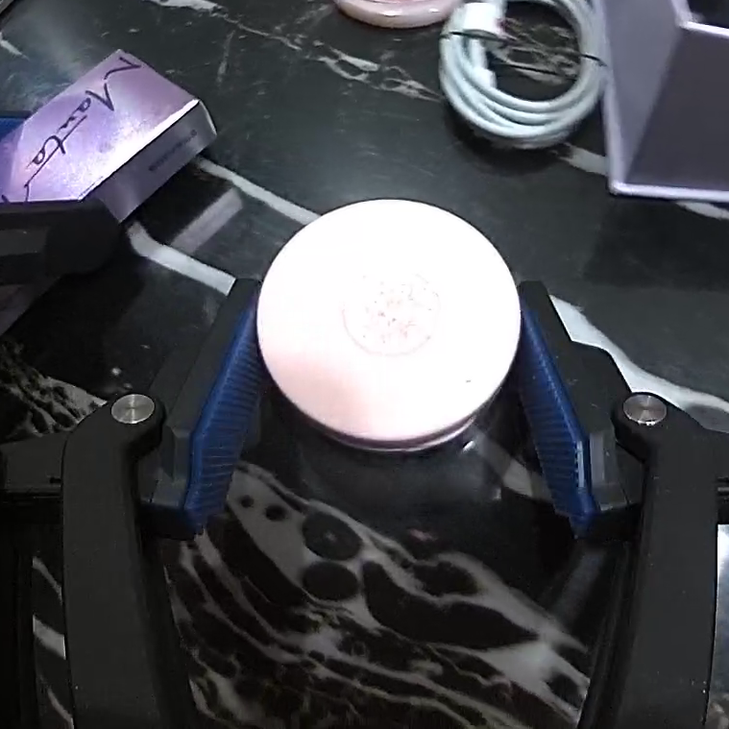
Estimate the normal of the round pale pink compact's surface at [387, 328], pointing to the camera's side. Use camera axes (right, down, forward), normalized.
[-0.08, -0.26, -0.96]
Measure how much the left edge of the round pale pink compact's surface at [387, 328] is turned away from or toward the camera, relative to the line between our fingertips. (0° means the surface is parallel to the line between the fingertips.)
3 degrees away from the camera
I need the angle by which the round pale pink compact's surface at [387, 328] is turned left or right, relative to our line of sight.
3 degrees left
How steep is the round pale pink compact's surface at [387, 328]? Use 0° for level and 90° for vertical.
2 degrees
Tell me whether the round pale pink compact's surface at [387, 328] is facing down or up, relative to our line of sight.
up
